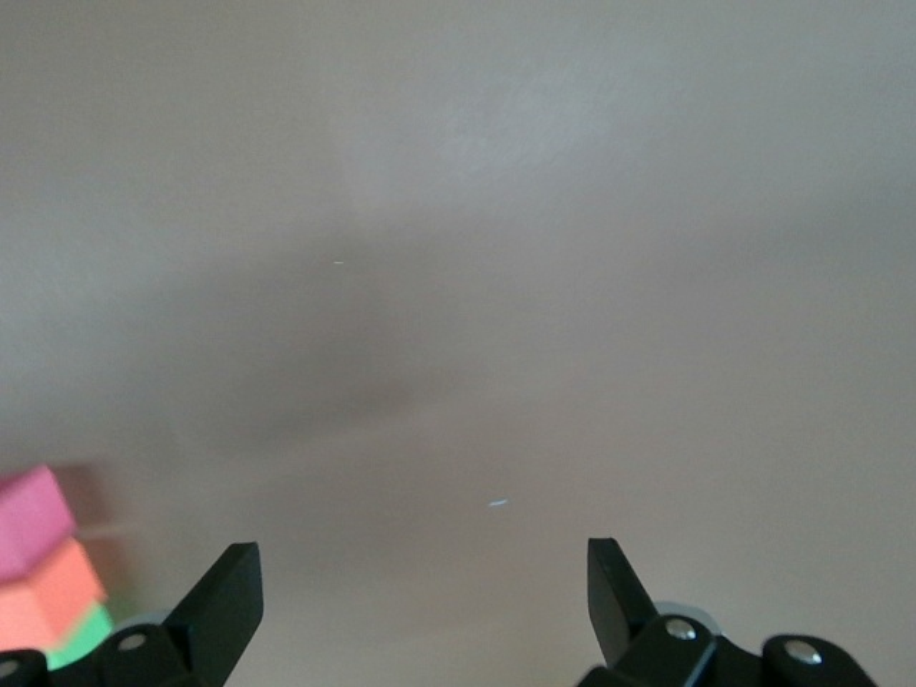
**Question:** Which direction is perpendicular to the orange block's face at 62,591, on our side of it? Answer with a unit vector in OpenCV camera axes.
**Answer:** x=0.99, y=-0.14, z=-0.02

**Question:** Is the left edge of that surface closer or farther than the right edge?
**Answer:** closer

